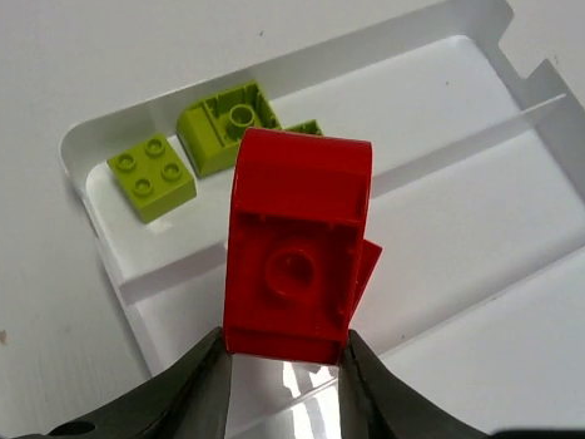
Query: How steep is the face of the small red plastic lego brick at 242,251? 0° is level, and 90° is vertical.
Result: 38°
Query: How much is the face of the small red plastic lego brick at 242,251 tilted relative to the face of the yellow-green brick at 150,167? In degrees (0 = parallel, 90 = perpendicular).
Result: 37°
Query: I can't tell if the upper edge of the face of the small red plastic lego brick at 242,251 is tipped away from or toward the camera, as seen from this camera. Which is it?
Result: toward
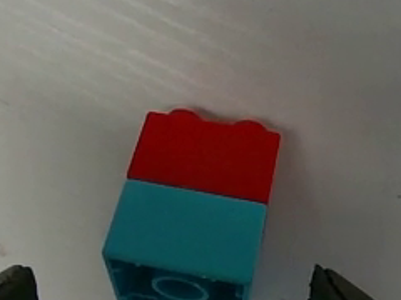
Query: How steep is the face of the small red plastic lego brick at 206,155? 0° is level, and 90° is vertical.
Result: 61°
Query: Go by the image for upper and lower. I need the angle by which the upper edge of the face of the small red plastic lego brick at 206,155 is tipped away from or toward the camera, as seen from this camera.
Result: away by 36°
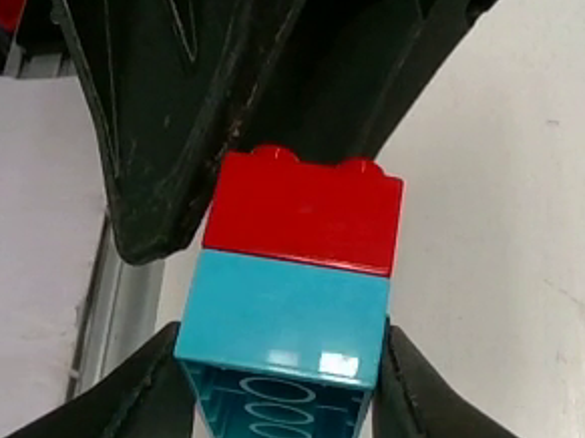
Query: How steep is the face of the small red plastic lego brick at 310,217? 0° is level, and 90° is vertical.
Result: 17°
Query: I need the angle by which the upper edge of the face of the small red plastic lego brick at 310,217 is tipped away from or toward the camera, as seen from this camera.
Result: away by 27°
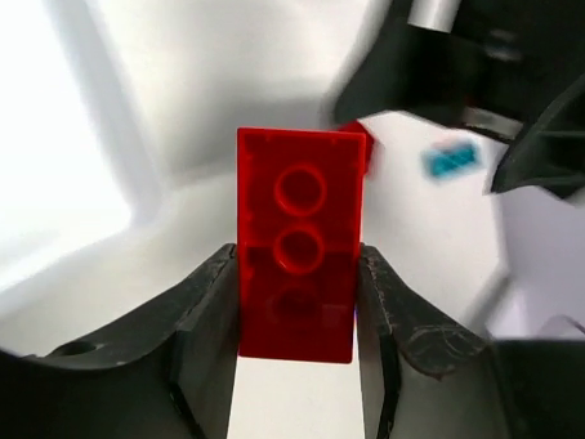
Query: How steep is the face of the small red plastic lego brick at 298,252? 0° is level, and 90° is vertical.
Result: 51°
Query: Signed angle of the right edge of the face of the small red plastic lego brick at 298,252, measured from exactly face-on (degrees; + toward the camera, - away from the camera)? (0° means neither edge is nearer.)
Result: 0
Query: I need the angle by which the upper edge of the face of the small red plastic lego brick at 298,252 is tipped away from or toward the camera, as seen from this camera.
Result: toward by 11°
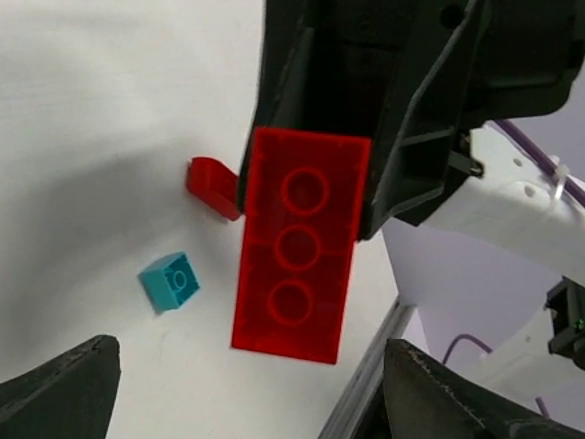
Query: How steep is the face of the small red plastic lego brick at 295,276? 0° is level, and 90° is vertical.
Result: 70°
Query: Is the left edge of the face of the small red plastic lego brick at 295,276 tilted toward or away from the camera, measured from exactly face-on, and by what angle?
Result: away by 7°
